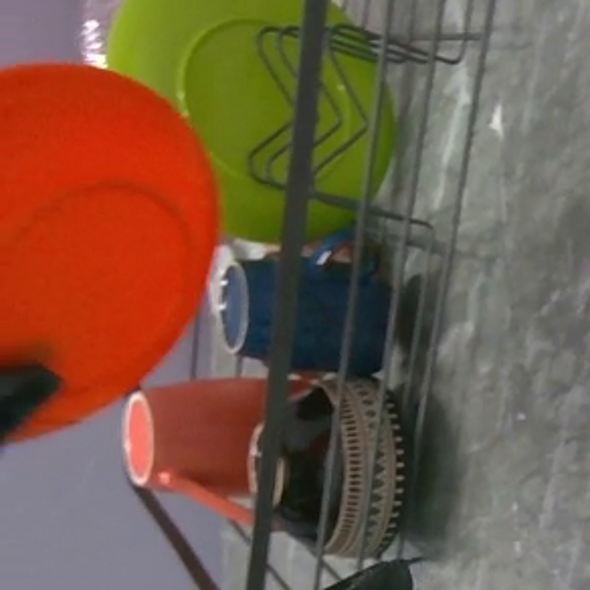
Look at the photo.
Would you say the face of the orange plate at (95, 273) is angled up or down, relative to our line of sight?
down
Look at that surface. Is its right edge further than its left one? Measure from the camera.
yes
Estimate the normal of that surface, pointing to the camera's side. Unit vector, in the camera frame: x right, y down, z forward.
(0.60, 0.49, -0.63)
